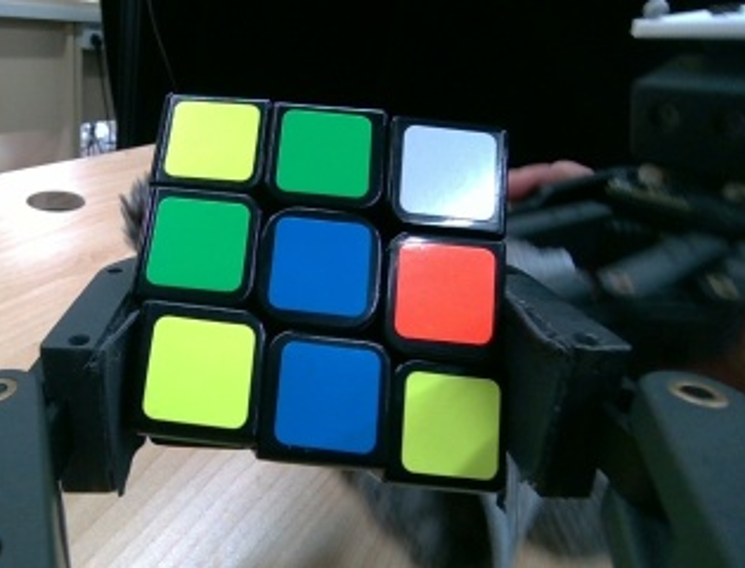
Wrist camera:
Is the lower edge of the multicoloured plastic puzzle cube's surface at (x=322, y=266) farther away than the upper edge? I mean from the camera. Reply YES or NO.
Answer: NO
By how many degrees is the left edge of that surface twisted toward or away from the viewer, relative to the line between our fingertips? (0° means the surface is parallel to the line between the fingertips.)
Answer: 2 degrees away
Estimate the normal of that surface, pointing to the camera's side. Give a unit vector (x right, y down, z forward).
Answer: (0.19, -0.21, -0.96)
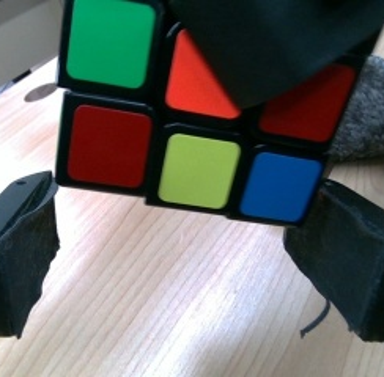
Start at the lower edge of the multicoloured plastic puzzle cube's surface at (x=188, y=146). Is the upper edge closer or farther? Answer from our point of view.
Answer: Closer
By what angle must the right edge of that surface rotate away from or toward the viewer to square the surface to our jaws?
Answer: Turn it 1 degree toward the viewer
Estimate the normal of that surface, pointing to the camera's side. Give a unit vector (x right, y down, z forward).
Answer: (0.16, 0.43, -0.89)
